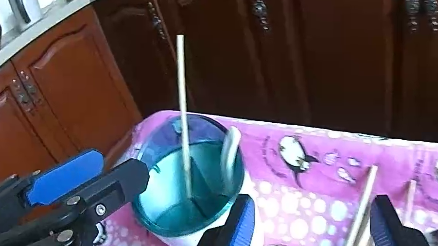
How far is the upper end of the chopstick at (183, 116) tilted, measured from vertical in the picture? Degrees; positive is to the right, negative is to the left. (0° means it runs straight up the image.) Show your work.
Ends: upper (181, 34); lower (191, 198)
Result: -3
